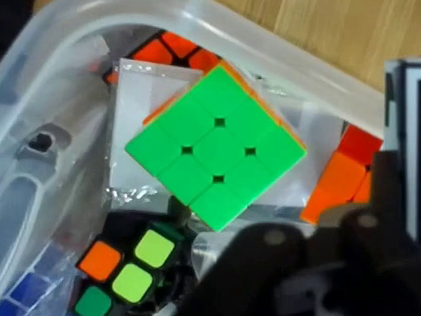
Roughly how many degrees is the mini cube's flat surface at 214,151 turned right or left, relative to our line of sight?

left by 4°

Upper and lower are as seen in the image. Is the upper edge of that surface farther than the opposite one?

no

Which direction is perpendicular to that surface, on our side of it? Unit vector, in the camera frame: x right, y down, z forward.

[-0.08, 0.31, -0.95]

